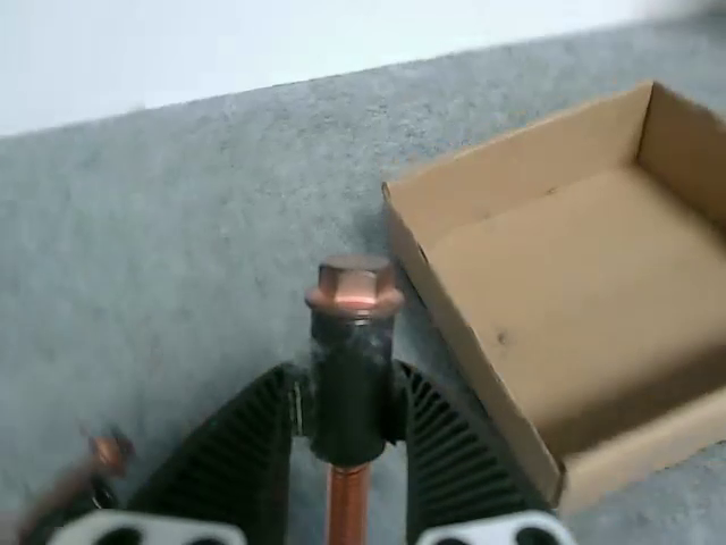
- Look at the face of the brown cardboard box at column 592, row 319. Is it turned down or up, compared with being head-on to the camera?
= up
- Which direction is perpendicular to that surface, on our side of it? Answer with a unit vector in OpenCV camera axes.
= x=-0.20, y=-0.61, z=-0.77
